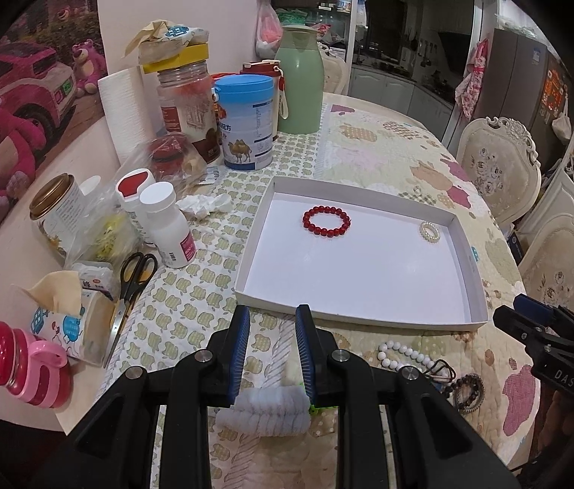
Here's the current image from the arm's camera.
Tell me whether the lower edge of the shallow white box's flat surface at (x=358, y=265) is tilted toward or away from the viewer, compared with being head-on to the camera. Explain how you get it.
Normal (right, down, forward): x=0.05, y=-0.62, z=-0.79
Result: Toward the viewer.
